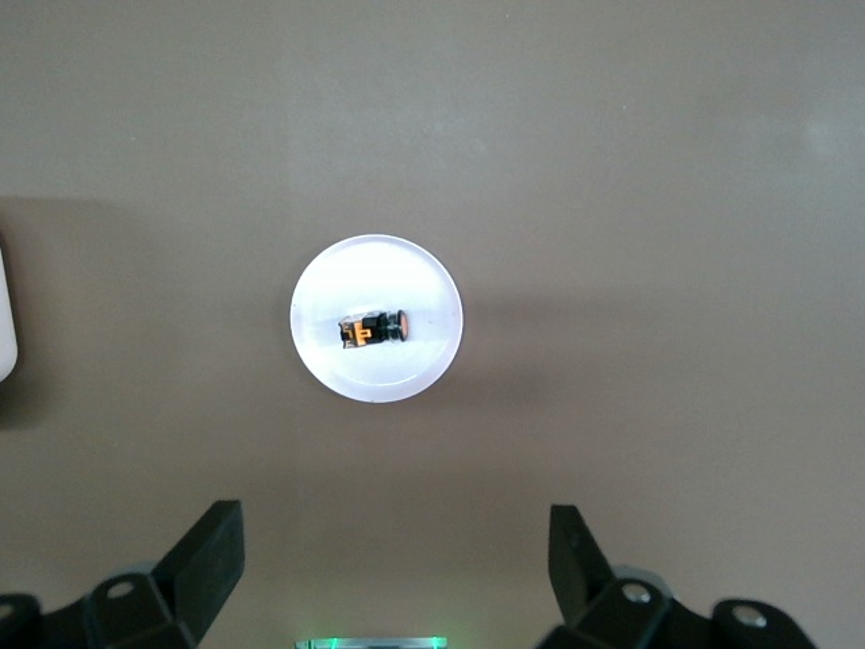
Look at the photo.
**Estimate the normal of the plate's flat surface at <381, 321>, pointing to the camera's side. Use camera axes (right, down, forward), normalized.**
[0.01, 0.24, -0.97]

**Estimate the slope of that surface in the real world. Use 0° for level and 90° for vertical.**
2°.

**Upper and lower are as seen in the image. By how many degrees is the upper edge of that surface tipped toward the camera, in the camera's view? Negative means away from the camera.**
13

